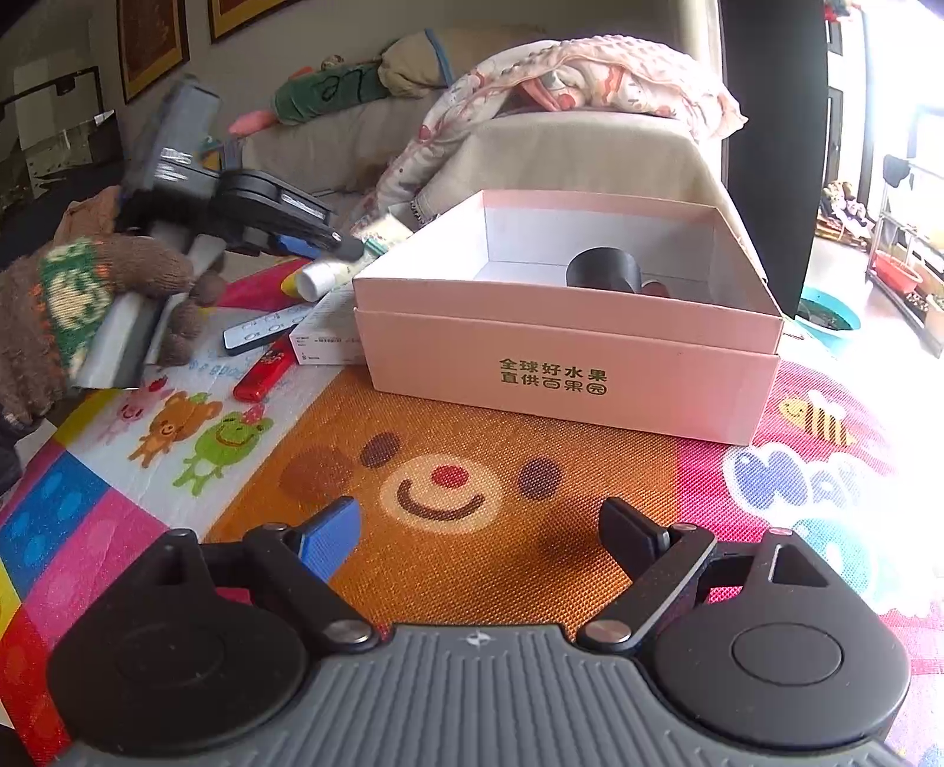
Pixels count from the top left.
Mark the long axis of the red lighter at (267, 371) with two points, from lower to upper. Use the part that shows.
(239, 403) and (295, 340)
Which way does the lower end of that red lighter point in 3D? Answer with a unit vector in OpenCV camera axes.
[-0.29, 0.64, -0.72]
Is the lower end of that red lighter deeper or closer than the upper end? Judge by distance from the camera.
Closer
